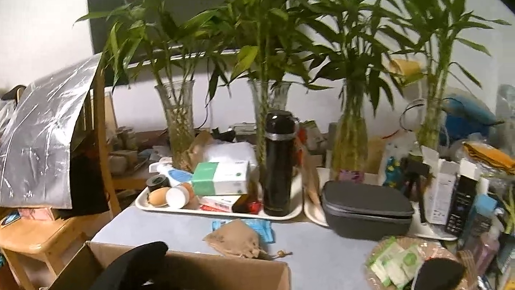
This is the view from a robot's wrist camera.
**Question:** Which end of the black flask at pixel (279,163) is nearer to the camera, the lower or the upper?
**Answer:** upper

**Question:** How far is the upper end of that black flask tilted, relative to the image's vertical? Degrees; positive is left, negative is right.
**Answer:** -5

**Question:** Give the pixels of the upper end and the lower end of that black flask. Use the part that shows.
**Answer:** (282,110) and (273,216)

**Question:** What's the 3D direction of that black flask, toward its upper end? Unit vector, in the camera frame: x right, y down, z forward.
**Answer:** x=0.04, y=-0.94, z=-0.34

